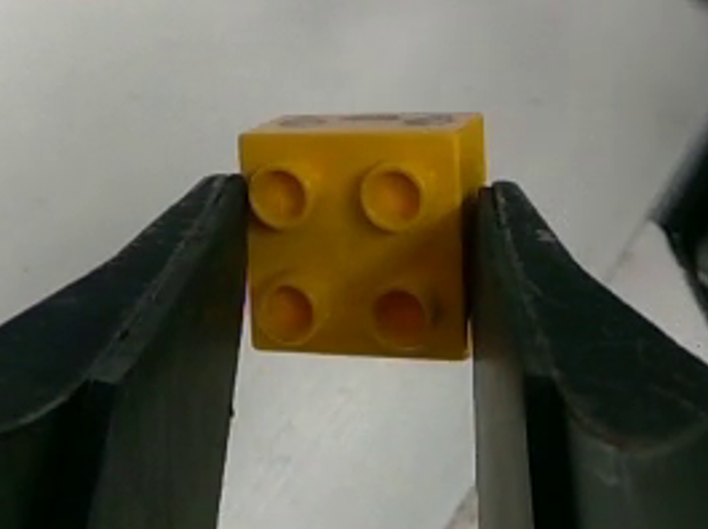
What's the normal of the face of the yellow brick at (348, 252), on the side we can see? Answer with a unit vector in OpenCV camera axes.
(-0.18, 0.24, -0.95)
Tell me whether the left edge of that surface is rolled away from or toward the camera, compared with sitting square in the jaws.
Away.
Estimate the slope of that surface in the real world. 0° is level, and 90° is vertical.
52 deg.
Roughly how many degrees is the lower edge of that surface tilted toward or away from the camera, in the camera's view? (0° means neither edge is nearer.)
13 deg away.
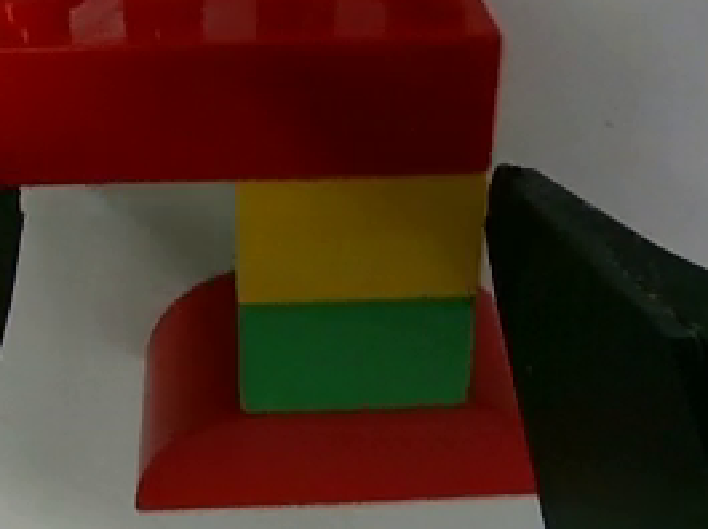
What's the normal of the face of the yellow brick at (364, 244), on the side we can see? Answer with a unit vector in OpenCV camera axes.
(0.02, 0.60, -0.80)
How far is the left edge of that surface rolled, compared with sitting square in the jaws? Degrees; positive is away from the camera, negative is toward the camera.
3
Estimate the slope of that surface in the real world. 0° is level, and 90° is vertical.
6 deg.
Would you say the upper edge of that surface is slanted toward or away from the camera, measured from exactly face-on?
Toward.
